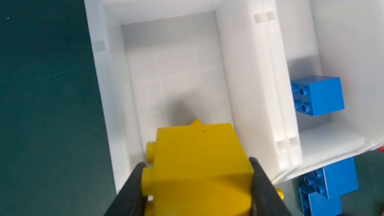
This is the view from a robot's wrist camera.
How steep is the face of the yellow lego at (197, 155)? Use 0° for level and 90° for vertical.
72°.
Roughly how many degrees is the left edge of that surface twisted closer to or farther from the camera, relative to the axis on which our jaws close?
1° closer.
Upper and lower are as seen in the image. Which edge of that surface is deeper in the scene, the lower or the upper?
Upper.
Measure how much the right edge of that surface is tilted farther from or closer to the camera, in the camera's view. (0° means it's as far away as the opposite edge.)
2° farther.
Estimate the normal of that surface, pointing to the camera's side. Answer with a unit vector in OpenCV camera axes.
(0.01, -0.86, -0.51)
